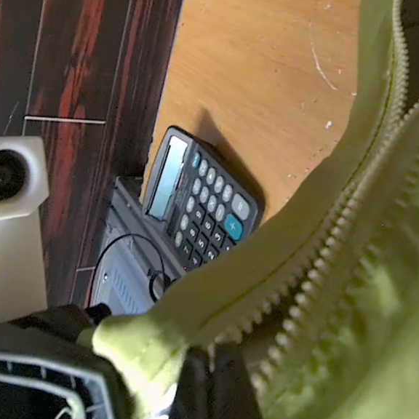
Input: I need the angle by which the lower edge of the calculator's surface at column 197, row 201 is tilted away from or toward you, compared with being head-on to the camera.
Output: 6° away from me
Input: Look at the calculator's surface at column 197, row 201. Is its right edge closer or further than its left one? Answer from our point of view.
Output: closer
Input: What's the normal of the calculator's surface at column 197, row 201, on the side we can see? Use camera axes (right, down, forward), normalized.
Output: (-0.75, 0.08, -0.65)
